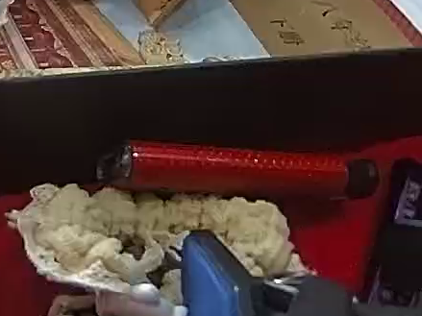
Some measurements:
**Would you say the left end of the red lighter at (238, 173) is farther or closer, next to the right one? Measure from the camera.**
closer

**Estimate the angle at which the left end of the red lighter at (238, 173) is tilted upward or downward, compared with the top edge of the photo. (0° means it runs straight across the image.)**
4° upward

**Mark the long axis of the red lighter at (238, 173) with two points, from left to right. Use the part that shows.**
(97, 163) and (379, 181)

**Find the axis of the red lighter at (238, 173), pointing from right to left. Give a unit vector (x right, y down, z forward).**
[-0.88, -0.07, -0.46]

